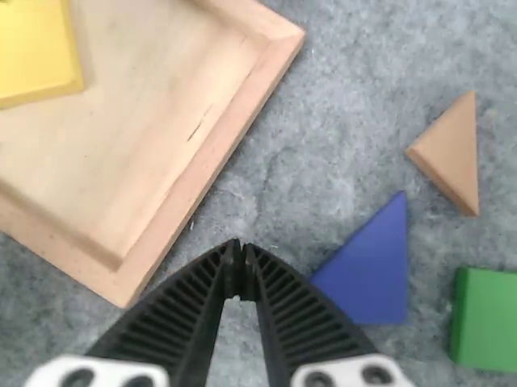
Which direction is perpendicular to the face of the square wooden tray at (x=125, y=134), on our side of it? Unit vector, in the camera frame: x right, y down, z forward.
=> (-0.01, -0.07, -1.00)
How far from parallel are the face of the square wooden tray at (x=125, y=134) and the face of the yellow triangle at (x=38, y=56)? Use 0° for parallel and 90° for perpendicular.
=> 1 deg.
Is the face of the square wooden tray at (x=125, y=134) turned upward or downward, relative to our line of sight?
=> Up.
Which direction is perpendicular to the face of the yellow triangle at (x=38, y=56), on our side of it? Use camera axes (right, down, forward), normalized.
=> (-0.01, -0.09, -1.00)
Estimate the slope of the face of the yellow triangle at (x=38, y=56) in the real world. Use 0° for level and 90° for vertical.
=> 2 deg.
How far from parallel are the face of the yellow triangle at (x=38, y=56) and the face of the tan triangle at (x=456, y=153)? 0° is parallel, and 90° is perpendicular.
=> 5 deg.
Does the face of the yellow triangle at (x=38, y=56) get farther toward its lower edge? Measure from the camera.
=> Nope.
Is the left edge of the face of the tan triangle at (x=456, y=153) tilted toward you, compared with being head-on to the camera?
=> Yep.
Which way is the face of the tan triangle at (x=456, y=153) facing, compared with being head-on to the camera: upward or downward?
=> Up.
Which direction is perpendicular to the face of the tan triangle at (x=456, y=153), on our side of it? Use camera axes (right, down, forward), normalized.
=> (0.08, -0.10, -0.99)
